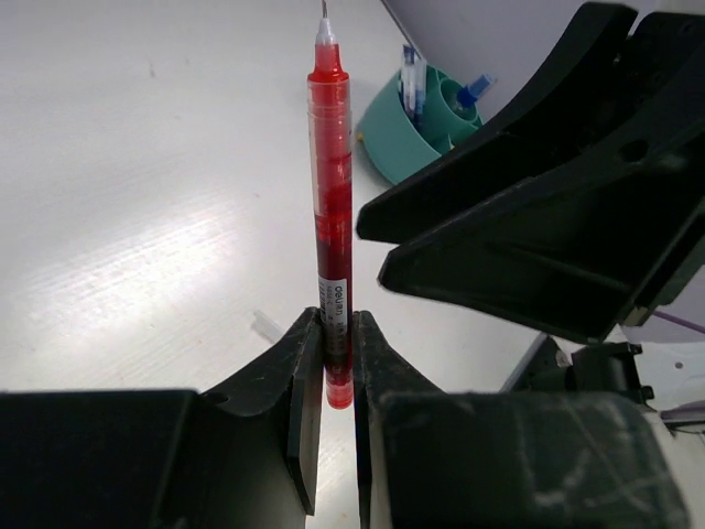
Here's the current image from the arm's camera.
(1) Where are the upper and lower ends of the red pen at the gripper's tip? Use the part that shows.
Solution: (326,0) and (339,409)
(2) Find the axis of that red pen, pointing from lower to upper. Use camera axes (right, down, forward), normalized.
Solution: x=0.00, y=-0.82, z=-0.58
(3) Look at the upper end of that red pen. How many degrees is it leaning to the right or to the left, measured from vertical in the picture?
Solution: 2 deg to the left
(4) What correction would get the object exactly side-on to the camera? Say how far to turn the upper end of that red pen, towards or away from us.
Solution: Turn it 36 deg away from us
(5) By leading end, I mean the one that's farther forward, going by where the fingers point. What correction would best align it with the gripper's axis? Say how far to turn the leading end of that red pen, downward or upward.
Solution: Turn it 75 deg downward
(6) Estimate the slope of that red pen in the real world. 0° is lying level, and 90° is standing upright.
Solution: 47 deg
